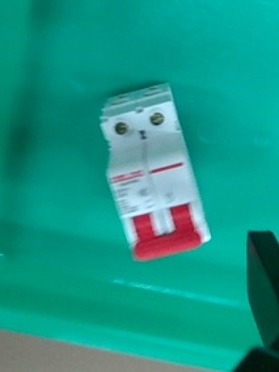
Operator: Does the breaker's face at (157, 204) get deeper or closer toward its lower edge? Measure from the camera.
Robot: deeper
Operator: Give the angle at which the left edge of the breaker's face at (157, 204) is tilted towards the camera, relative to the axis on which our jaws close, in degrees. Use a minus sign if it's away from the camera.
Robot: -4
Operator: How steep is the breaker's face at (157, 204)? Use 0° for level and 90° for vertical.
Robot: 9°
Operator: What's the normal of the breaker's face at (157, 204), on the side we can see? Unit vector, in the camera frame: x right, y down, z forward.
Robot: x=-0.06, y=0.30, z=-0.95
